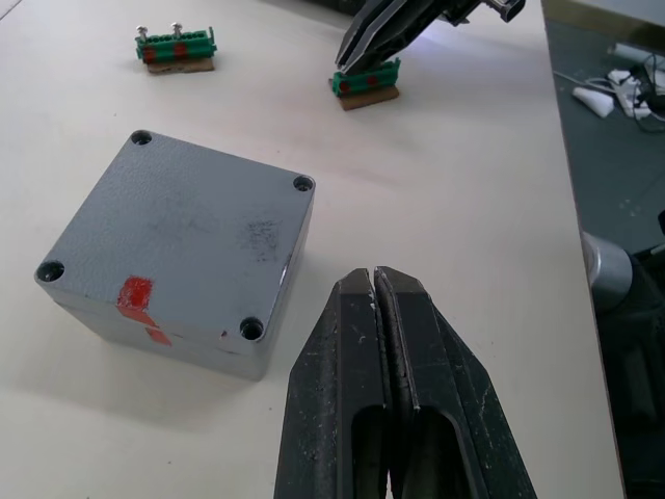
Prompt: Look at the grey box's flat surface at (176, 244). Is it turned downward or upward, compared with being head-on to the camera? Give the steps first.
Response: Normal (right, down, forward): (0.15, -0.52, -0.84)
Result: Up.

